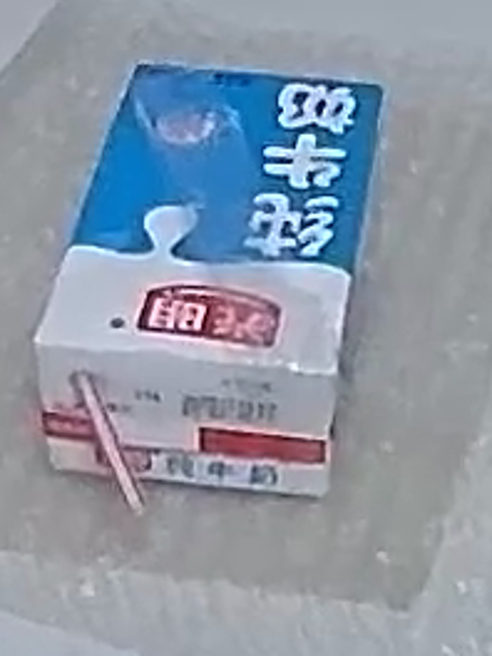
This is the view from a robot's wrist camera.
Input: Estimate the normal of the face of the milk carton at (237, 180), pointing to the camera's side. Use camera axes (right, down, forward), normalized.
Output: [-0.01, -0.73, -0.68]
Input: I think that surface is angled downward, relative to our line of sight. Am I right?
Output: nope
